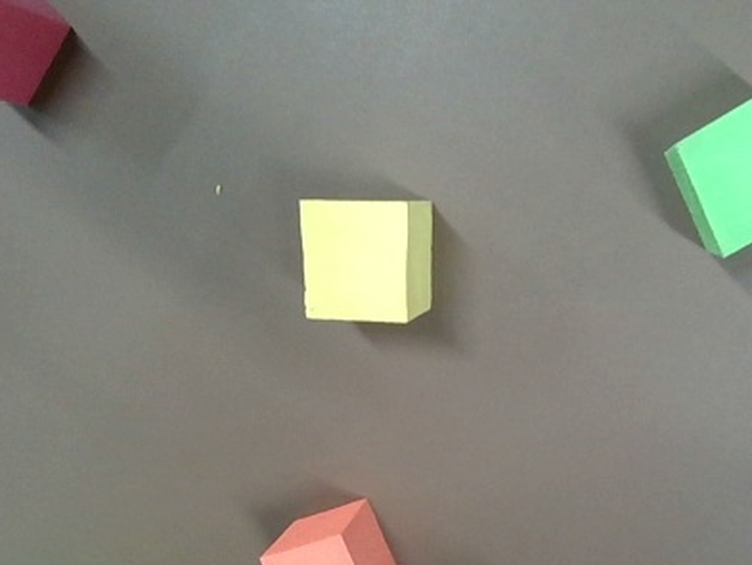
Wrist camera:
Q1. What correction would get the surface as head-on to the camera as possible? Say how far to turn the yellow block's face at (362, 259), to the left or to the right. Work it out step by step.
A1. Normal (right, down, forward): [-0.28, 0.08, -0.96]
Result: Turn it to the right by 17°.

